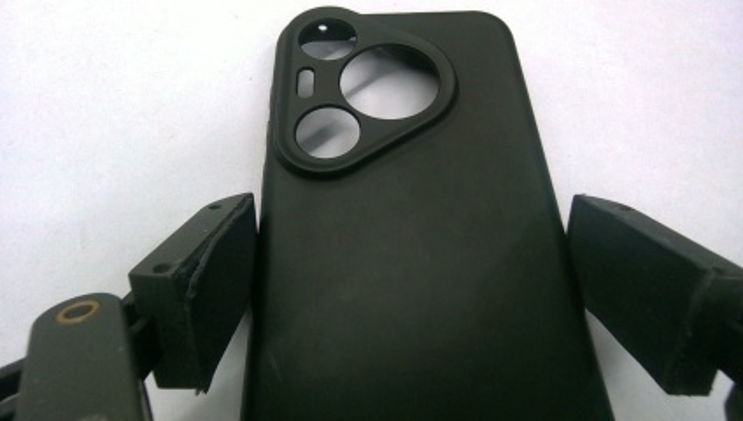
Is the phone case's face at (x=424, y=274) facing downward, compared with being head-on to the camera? no
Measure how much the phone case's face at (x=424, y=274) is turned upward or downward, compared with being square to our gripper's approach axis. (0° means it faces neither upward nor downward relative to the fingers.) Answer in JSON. {"direction": "up", "degrees": 39}
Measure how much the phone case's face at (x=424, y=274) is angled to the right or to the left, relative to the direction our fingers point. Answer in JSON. {"direction": "left", "degrees": 4}
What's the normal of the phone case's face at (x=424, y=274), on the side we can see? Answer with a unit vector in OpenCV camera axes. [-0.05, -0.36, -0.93]
